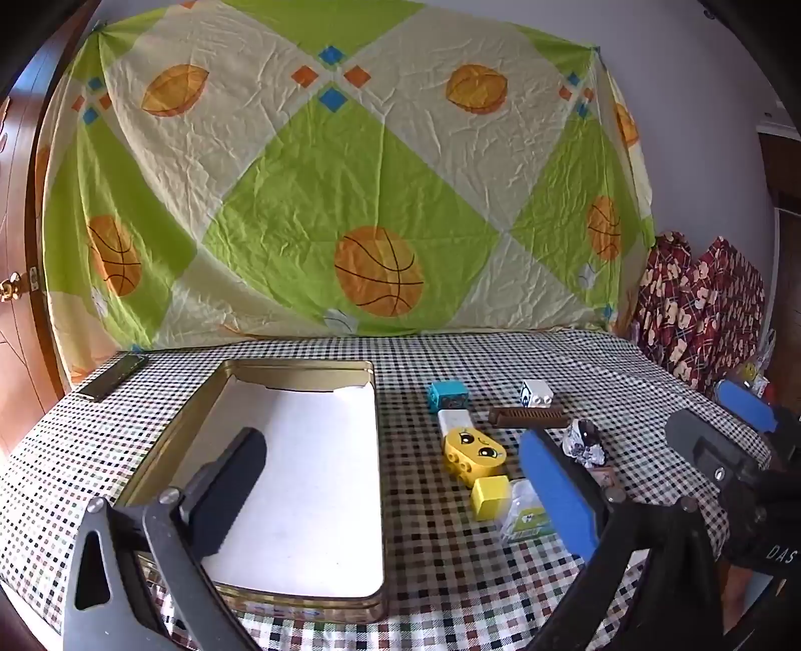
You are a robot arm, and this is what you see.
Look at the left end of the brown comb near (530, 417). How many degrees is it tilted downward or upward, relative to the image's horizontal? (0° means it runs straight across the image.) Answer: upward by 2°
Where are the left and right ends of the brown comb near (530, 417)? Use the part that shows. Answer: (488, 415) and (571, 419)
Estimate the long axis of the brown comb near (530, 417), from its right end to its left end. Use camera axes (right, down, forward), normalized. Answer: (-0.99, -0.08, 0.08)
